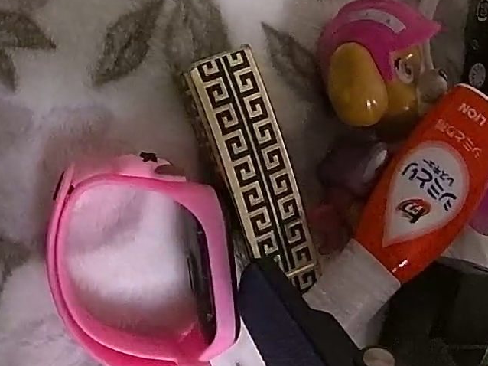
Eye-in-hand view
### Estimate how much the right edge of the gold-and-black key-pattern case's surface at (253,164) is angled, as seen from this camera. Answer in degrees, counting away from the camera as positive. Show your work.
Normal (right, down, forward): [0.35, 0.04, -0.93]
Result: 22

